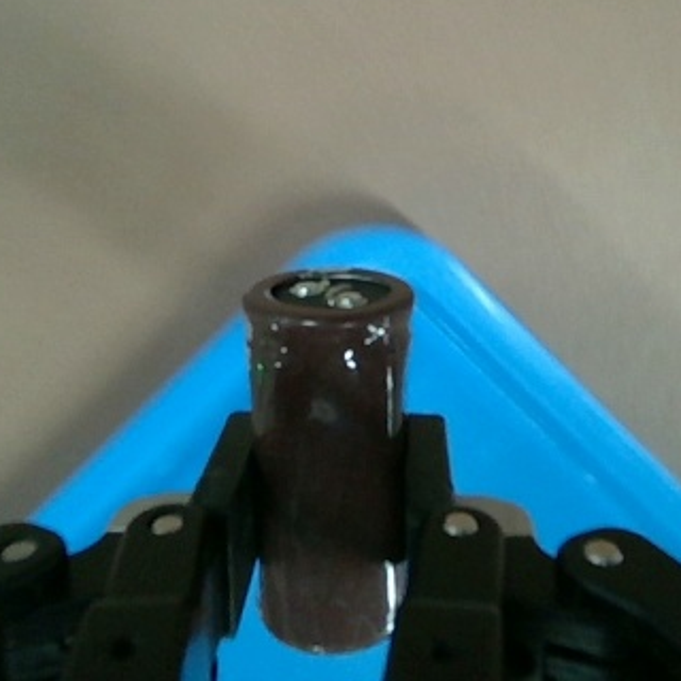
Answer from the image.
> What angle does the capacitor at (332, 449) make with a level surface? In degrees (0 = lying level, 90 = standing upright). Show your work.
Ends: lower (325, 654); upper (338, 268)
Axis, upper to lower (right, down, forward): [-0.03, 0.94, 0.34]
Up: [0.00, 0.33, -0.94]
Result: 0 degrees
